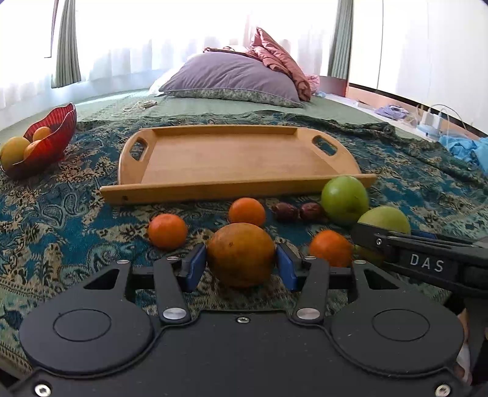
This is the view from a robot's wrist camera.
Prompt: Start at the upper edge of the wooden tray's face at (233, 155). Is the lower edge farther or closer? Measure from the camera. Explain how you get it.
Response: Normal (right, down, forward): x=0.07, y=-0.83, z=-0.55
Result: Closer.

